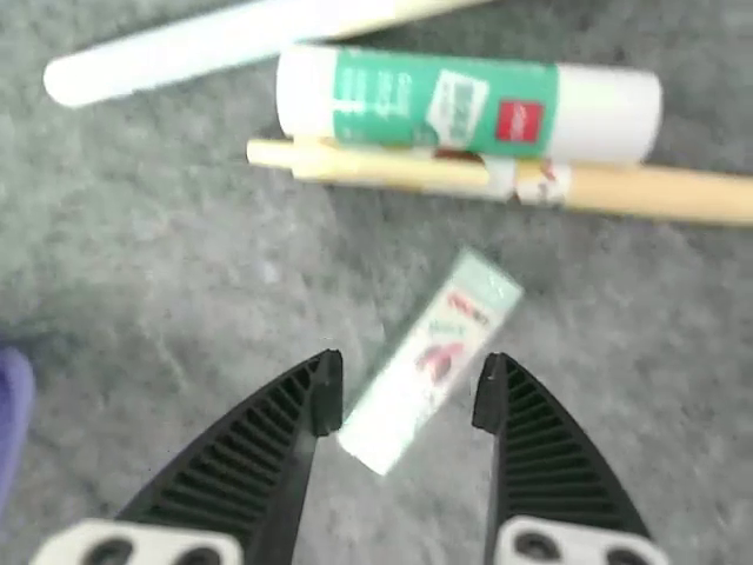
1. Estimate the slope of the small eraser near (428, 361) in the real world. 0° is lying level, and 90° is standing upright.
8°
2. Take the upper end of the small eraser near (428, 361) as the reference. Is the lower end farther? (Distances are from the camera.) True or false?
True
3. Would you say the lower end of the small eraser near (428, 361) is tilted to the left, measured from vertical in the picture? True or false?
True
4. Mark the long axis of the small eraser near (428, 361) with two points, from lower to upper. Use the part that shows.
(357, 460) and (496, 266)
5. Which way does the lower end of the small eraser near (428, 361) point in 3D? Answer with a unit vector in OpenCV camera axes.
x=-0.56, y=0.82, z=0.13
